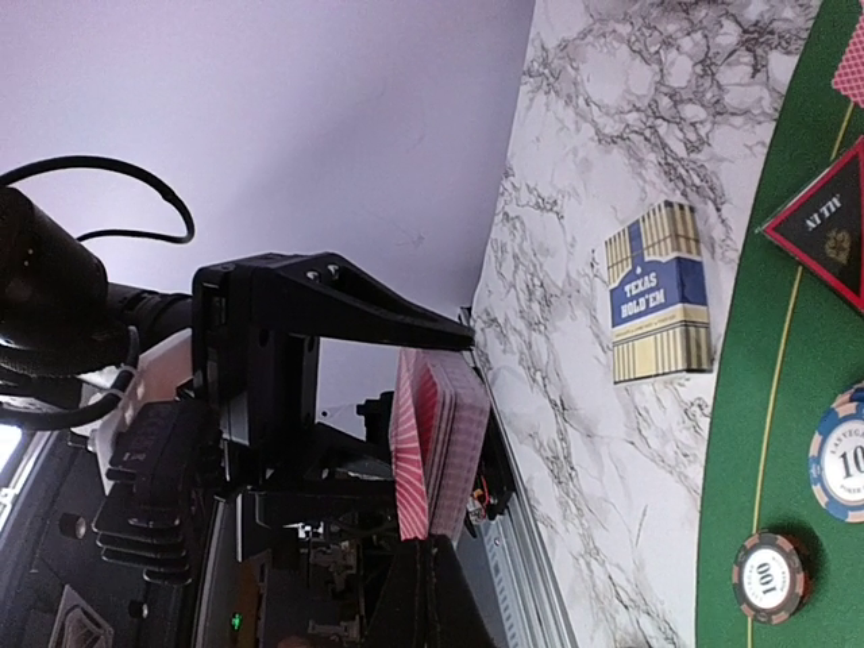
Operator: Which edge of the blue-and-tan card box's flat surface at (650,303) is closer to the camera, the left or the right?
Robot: The right edge.
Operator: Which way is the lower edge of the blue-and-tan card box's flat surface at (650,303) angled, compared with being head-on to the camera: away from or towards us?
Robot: Towards us.
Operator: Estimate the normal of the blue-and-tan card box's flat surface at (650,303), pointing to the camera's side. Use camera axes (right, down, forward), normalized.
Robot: (-0.98, -0.07, -0.21)
